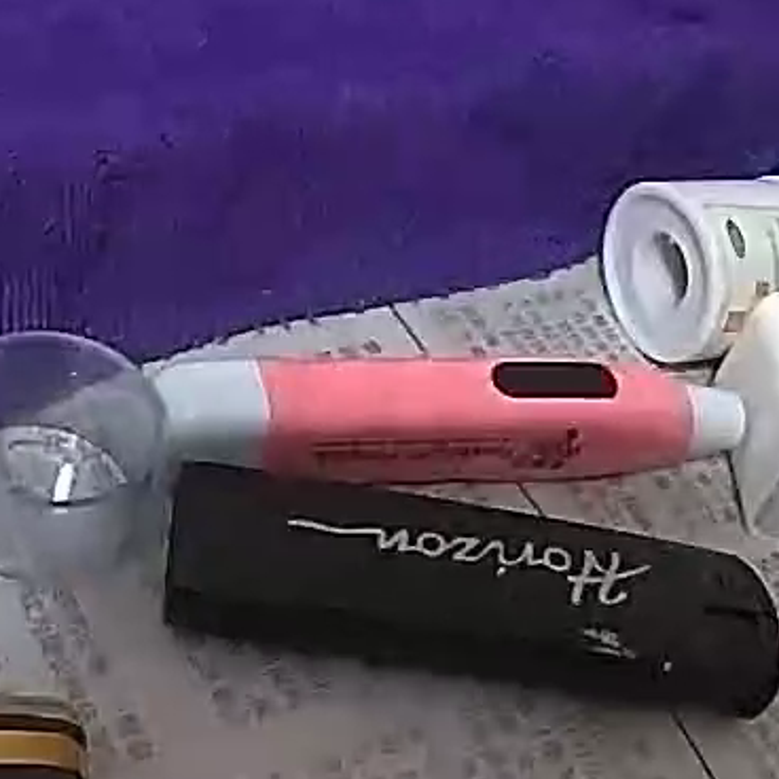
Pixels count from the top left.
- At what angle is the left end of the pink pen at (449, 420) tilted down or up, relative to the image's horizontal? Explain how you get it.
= Ends: left (154, 421); right (741, 430)
Result: Up by 1 degree.
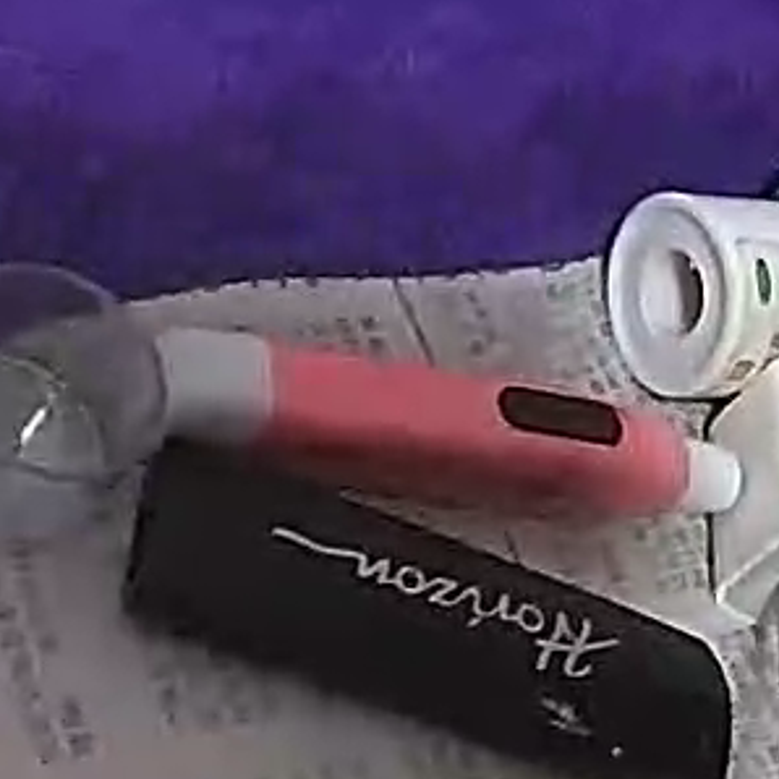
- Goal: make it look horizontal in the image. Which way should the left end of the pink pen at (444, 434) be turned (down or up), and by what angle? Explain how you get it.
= Ends: left (146, 378); right (737, 497)
Result: Turn it down by 11 degrees.
